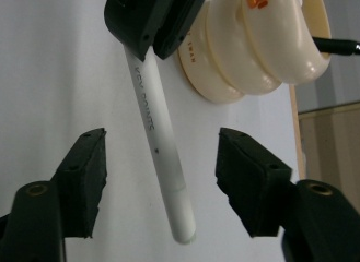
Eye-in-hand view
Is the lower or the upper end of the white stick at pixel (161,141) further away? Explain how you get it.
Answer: Ends: upper (137,44); lower (187,243)
Axis, lower to upper (right, down, forward): (-0.23, -0.97, -0.10)
Result: Lower
